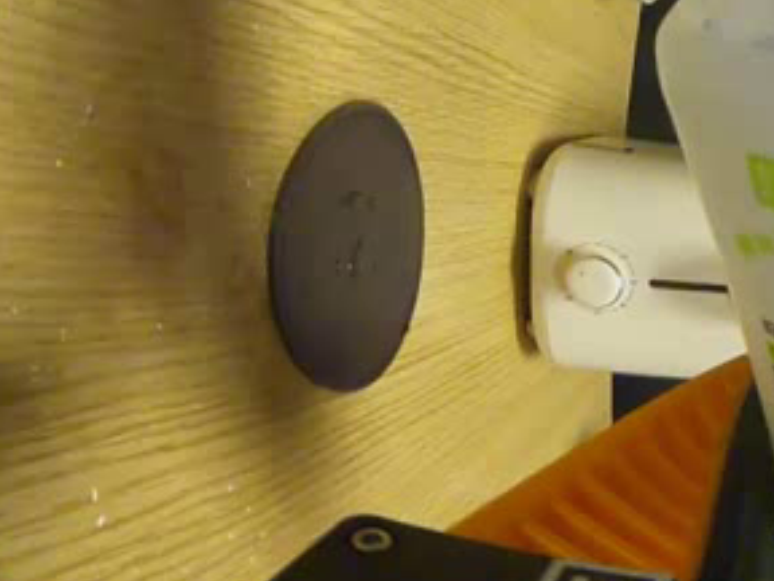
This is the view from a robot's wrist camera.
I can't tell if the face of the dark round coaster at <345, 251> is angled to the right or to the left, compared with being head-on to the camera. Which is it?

right

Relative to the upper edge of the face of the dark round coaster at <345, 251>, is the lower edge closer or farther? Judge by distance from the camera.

farther

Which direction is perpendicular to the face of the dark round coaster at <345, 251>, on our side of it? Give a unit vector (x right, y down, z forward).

[0.88, 0.09, -0.47]

